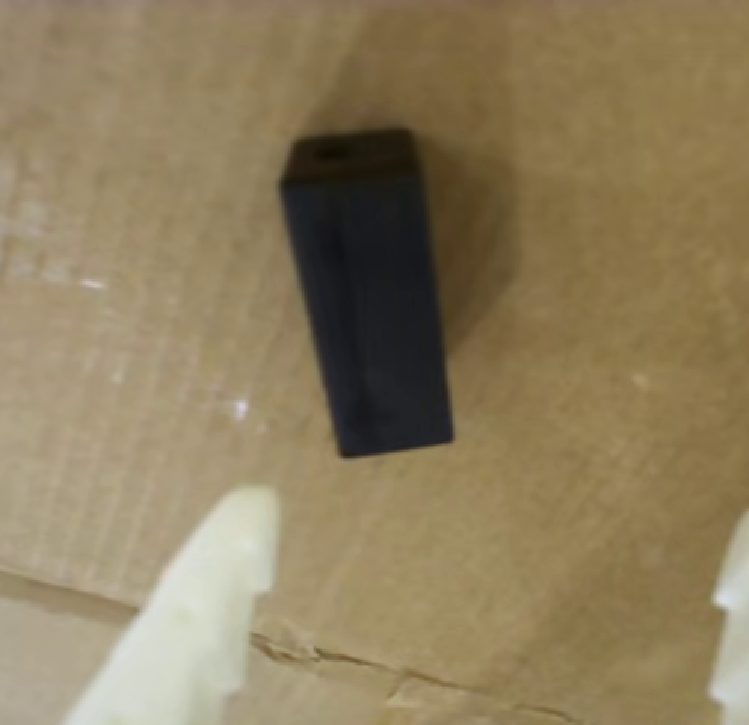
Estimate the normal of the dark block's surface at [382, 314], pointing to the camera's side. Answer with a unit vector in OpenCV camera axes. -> (0.06, 0.62, -0.78)
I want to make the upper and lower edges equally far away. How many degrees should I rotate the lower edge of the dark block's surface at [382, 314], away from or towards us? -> Turn it towards us by 36 degrees.
